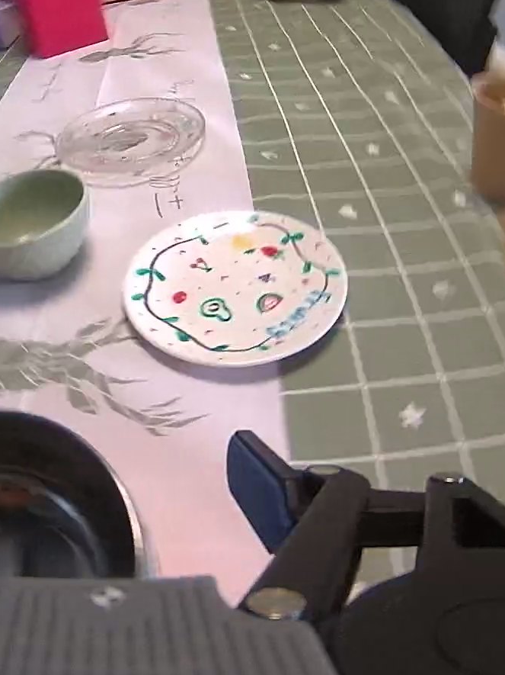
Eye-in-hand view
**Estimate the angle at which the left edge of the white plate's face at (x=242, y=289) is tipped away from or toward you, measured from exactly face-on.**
3 degrees away

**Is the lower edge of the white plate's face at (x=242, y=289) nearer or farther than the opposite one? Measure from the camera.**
Nearer

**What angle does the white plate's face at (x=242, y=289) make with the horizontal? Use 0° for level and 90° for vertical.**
0 degrees

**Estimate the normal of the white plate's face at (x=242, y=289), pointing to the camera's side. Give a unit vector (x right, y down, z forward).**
(-0.02, -0.67, -0.75)

